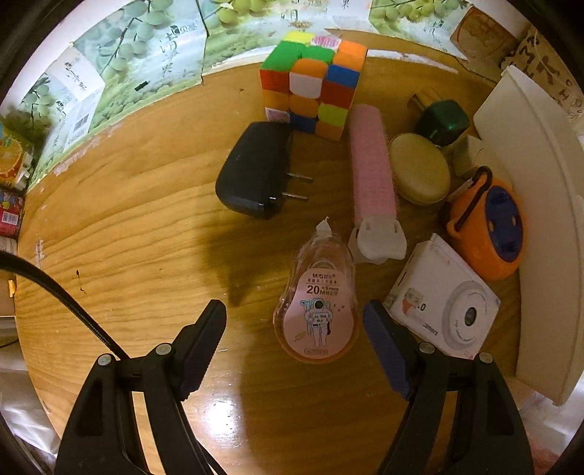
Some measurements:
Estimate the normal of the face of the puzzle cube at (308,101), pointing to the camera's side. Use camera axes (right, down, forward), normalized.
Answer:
x=-0.33, y=0.93, z=-0.16
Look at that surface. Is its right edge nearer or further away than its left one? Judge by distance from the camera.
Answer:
Nearer.
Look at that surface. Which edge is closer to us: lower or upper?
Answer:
Upper.
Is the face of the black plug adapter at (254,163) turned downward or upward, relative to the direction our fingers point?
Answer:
Up.
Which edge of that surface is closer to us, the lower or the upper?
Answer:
Lower.
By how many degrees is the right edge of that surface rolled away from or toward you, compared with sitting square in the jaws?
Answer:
Toward by 1 degree.
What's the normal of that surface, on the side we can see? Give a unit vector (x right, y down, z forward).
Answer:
x=-0.01, y=-0.20, z=-0.98
